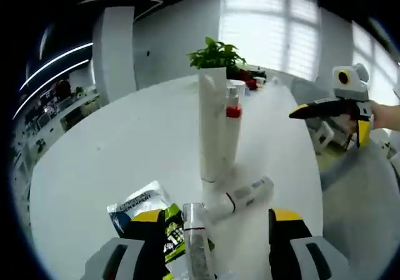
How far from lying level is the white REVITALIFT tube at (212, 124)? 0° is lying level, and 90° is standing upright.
88°
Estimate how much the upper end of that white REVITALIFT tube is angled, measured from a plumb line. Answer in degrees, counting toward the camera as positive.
-2
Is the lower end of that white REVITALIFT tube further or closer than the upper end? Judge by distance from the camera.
further
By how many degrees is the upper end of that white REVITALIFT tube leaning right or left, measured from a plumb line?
0°
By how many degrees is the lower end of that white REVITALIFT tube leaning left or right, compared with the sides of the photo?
2° left
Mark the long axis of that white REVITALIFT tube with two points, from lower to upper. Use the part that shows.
(210, 182) and (214, 67)
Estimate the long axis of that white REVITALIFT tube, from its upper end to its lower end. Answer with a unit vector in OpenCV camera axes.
[0.02, 0.84, 0.54]
